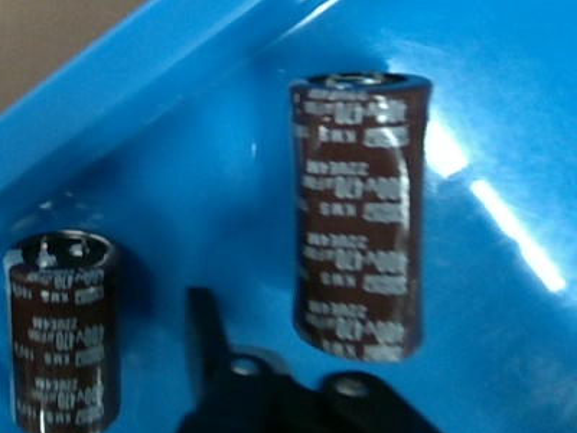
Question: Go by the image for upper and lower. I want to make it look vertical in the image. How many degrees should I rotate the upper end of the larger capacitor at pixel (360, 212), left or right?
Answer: turn it 2° right

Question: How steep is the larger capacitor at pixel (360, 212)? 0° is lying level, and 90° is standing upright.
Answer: 1°

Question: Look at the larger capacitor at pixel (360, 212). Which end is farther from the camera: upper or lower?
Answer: lower

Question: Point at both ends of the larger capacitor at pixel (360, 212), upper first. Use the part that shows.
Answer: (354, 73) and (366, 362)

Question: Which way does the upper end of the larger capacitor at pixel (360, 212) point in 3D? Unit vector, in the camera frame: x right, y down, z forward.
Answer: [-0.04, -0.94, -0.34]

